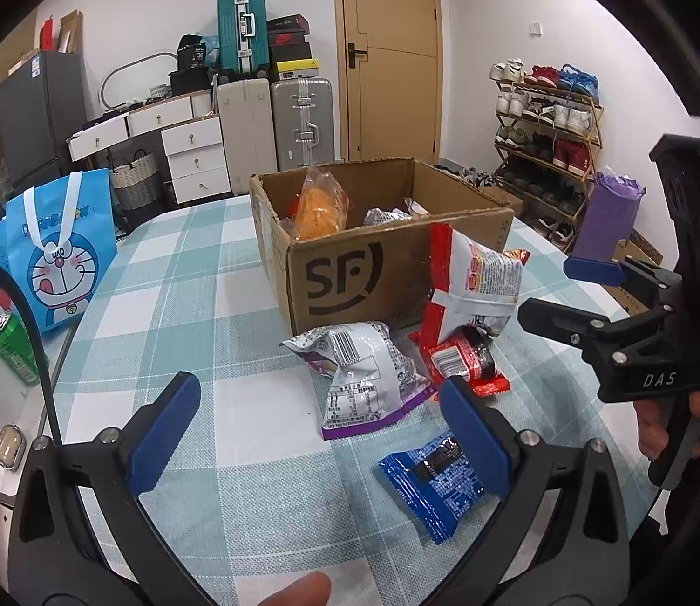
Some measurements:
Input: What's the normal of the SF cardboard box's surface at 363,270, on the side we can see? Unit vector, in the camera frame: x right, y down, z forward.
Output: x=0.37, y=0.62, z=-0.69
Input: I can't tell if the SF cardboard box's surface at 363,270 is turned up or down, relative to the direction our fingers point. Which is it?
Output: Down.
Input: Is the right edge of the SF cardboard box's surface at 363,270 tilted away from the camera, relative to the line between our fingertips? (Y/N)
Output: Y
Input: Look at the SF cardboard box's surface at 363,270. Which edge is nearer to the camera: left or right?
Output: The left edge.
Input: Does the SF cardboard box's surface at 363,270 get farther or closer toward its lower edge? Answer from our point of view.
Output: Farther.
